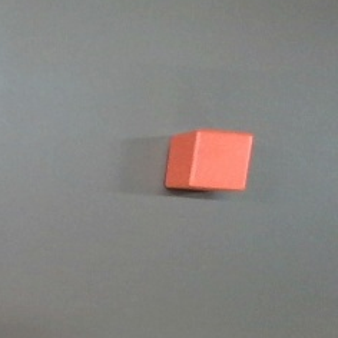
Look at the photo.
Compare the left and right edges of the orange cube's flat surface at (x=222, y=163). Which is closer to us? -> Left.
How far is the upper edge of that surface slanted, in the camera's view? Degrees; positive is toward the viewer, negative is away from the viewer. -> -1
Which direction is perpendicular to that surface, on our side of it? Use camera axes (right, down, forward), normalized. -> x=0.41, y=-0.02, z=-0.91
